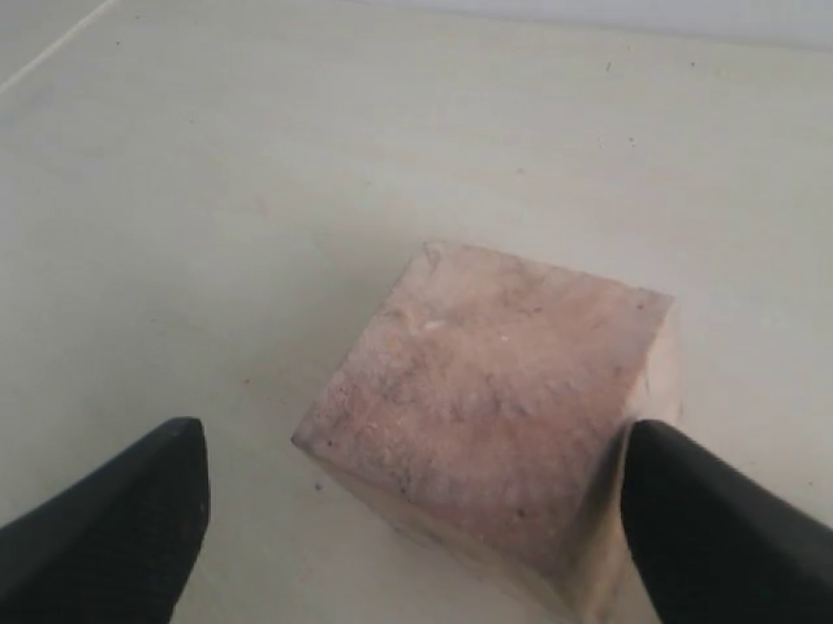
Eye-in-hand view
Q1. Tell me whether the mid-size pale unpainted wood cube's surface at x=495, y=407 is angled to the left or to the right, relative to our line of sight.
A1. To the left

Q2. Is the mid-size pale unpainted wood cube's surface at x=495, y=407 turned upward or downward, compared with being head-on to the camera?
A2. Upward

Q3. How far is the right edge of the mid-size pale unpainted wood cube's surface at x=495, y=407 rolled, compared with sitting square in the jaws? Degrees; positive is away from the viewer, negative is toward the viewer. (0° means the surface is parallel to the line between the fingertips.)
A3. -20

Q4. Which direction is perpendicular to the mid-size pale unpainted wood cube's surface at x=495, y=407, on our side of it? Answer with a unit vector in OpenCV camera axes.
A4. [-0.31, -0.57, -0.76]

